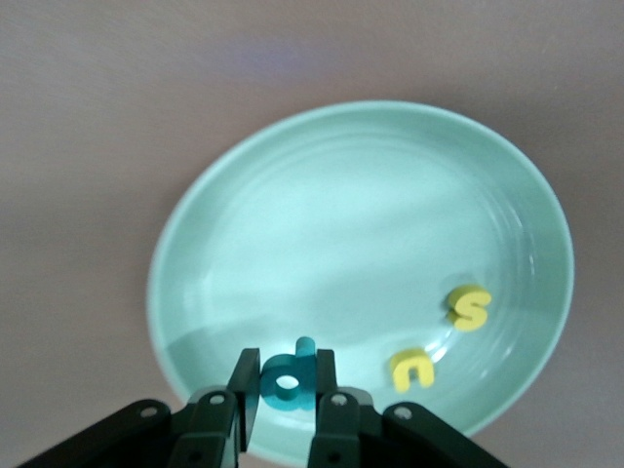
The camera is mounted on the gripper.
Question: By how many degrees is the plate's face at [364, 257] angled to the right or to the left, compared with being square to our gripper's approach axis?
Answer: 3 deg to the right.

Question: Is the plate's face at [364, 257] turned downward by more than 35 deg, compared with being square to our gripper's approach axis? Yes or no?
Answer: No.

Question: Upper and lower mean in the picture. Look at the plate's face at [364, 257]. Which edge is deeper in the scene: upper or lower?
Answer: The lower edge.

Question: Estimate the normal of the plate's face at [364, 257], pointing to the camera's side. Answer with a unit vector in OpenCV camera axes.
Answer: [0.06, 0.37, -0.93]

